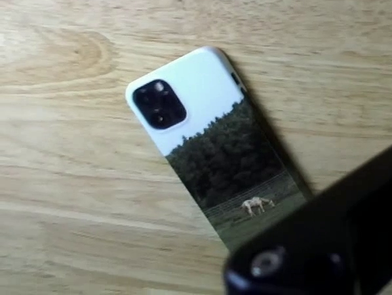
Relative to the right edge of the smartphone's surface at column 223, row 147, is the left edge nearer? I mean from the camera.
No.
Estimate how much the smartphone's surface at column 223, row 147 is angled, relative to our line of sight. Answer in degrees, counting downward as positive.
29
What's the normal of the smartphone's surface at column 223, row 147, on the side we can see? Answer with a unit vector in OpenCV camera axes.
[-0.45, 0.43, -0.78]
